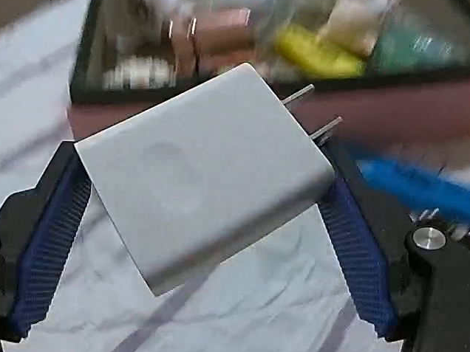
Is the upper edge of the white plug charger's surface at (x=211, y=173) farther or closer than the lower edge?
farther
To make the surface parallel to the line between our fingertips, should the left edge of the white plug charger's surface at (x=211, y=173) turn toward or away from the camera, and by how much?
0°
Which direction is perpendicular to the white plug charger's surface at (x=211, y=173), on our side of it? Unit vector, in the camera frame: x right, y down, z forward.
x=0.08, y=-0.37, z=-0.93
